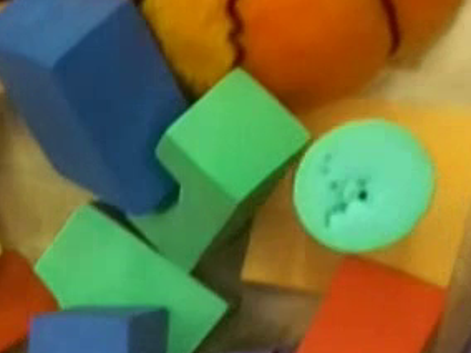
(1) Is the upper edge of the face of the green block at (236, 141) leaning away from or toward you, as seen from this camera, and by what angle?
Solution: 17 degrees away from me
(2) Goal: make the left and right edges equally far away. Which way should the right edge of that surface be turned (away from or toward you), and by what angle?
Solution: Turn it 5 degrees toward me
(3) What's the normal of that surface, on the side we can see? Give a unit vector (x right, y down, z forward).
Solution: [0.09, -0.27, -0.96]
